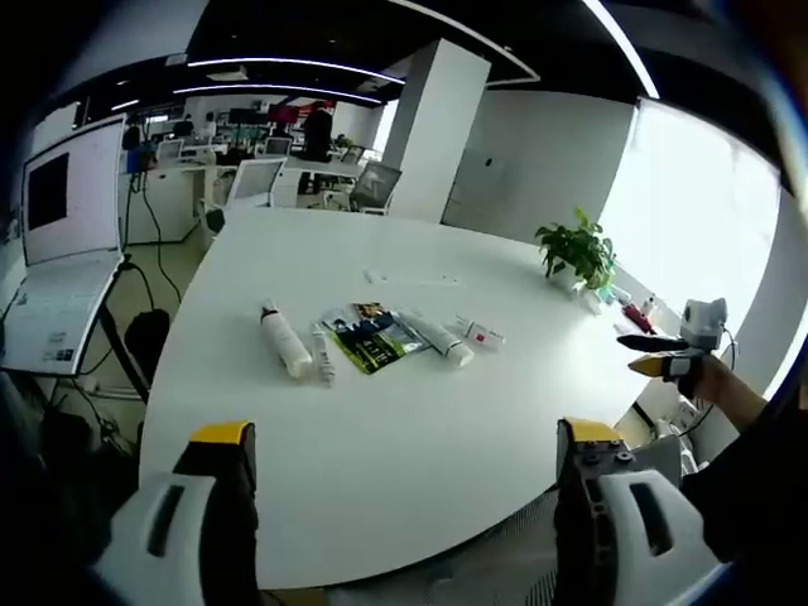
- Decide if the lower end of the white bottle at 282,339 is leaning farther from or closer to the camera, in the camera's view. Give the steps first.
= Ends: lower 305,373; upper 261,303
Axis, upper to lower (right, down, forward): [0.68, 0.55, -0.49]
Result: closer
